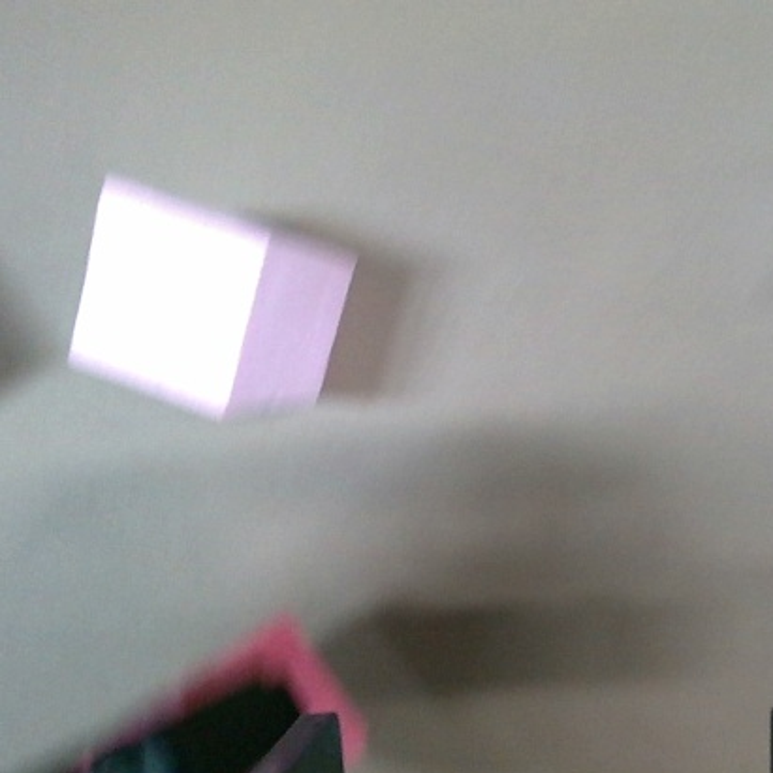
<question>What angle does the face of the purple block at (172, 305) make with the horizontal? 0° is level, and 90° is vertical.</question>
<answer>10°</answer>
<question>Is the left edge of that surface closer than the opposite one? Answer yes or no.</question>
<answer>No</answer>
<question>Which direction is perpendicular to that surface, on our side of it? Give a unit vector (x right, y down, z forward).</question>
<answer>x=-0.28, y=0.19, z=-0.94</answer>
